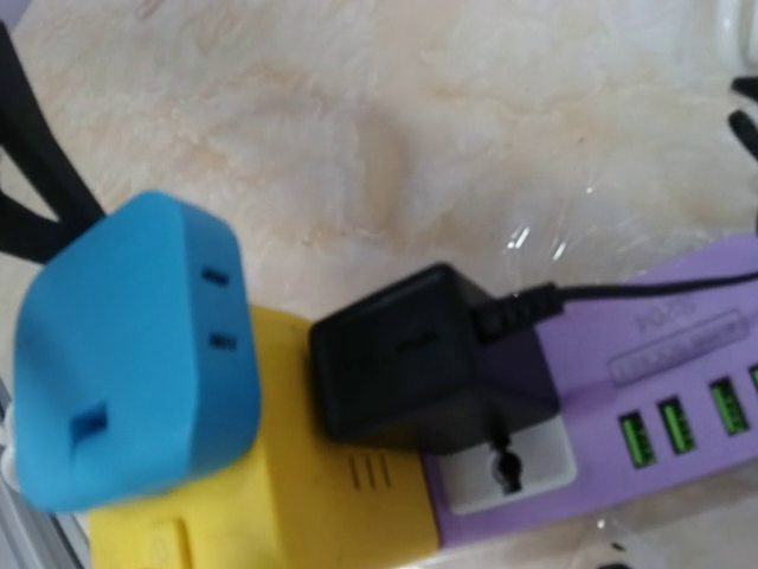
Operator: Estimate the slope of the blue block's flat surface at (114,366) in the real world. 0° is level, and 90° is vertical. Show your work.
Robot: Normal (right, down, forward): x=-0.51, y=-0.27, z=-0.82
Up: x=-0.51, y=-0.29, z=-0.81
Result: 1°
